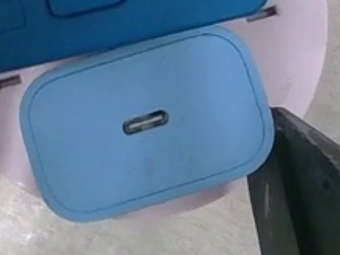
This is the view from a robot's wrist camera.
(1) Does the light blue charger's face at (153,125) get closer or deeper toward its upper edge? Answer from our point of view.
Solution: Closer
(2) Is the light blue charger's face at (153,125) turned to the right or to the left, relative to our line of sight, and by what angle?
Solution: 1° right
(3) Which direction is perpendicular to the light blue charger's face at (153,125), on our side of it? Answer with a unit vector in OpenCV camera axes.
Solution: (0.04, 0.22, -0.98)
